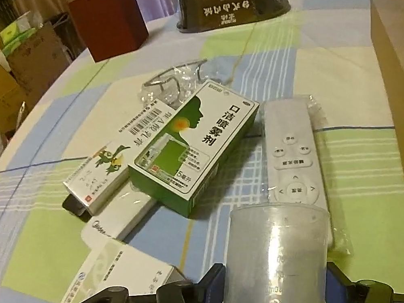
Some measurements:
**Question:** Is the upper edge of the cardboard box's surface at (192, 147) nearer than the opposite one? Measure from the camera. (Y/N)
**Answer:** N

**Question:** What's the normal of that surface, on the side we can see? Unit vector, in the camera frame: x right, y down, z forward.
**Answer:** (0.05, -0.57, -0.82)

